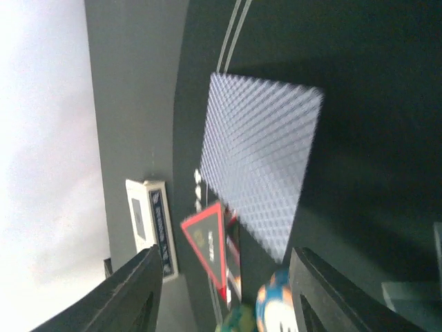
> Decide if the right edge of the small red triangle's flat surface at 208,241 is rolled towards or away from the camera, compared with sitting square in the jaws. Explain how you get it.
Normal (right, down, forward): [-0.82, 0.16, -0.55]
Line between the fingertips: [1.00, -0.01, -0.01]
Result: towards
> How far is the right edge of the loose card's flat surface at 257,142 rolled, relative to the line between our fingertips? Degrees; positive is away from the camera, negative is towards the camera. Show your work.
Normal (right, down, forward): [-0.82, 0.15, -0.55]
Line between the fingertips: [1.00, -0.01, -0.01]
Result: -54
